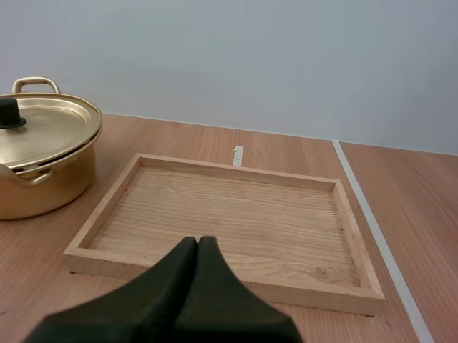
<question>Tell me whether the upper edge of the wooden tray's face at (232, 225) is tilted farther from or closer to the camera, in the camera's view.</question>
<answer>farther from the camera</answer>
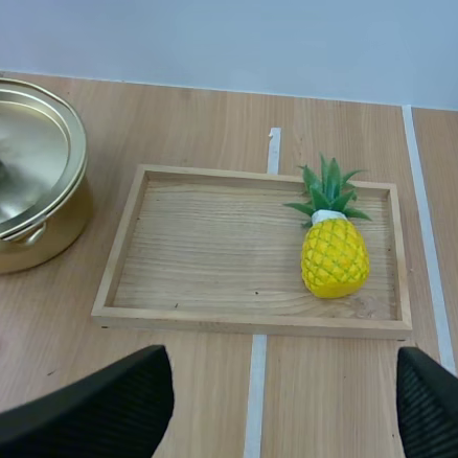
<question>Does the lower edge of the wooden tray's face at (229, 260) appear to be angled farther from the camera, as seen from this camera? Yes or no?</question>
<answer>no</answer>
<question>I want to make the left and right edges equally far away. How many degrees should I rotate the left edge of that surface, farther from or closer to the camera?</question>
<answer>turn it 6 deg closer to the camera</answer>
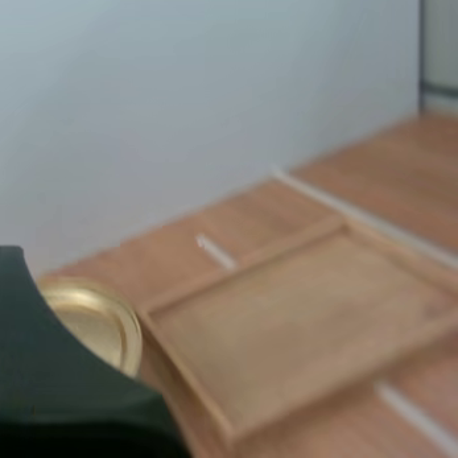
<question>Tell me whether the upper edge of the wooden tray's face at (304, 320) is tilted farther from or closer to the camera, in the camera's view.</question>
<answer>farther from the camera</answer>
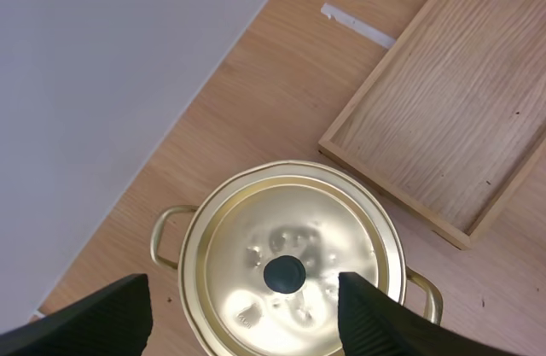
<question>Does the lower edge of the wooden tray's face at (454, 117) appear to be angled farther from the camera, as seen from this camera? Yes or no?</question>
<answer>no</answer>
